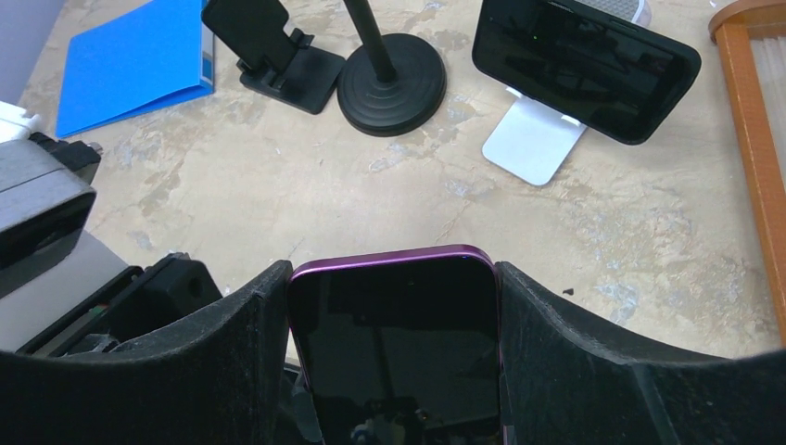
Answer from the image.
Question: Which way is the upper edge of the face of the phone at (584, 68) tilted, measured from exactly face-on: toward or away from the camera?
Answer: Toward

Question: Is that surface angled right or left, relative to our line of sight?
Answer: Left

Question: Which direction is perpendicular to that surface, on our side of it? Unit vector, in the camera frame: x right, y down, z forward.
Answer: [-0.62, 0.63, -0.46]

